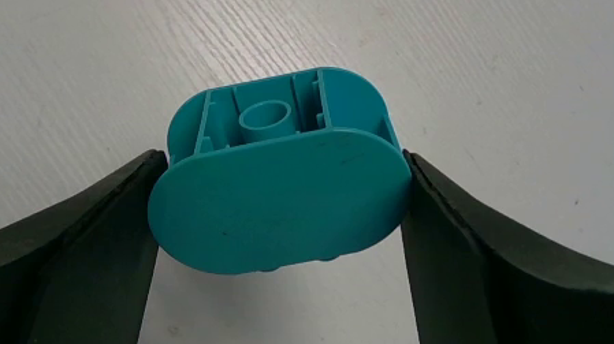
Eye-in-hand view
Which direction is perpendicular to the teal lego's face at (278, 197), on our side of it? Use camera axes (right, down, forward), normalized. x=0.08, y=0.61, z=-0.79
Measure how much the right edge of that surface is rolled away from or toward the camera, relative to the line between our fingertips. Away by 5°.
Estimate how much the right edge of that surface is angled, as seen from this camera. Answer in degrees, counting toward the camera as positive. -3
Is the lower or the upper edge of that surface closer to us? Upper.
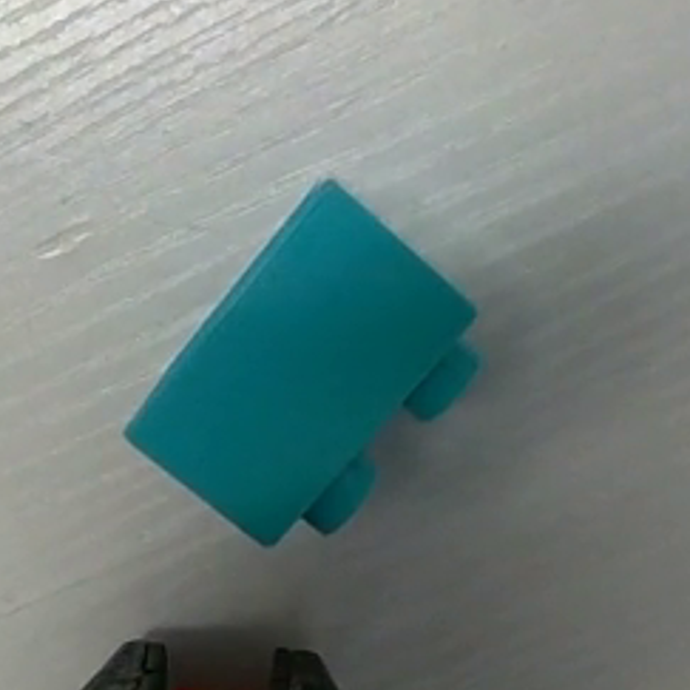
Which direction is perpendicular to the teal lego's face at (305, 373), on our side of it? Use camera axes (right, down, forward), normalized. x=0.03, y=0.17, z=-0.99
